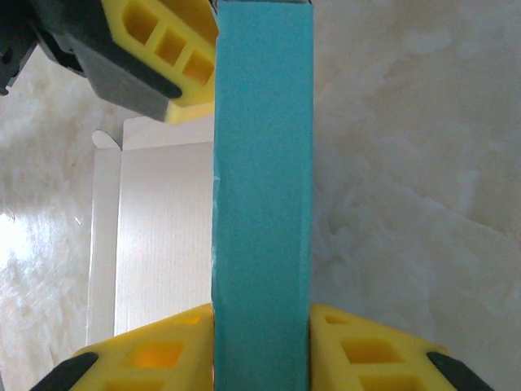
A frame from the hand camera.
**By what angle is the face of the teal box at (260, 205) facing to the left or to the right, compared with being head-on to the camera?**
0 degrees

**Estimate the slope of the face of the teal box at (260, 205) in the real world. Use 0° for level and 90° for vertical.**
23 degrees

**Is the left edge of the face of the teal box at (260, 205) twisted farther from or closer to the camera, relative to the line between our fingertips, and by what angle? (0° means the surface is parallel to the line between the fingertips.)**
farther by 1 degree

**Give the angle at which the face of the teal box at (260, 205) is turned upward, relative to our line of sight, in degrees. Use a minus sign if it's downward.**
3

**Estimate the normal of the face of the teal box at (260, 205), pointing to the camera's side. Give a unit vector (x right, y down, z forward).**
x=-0.01, y=-0.09, z=-1.00

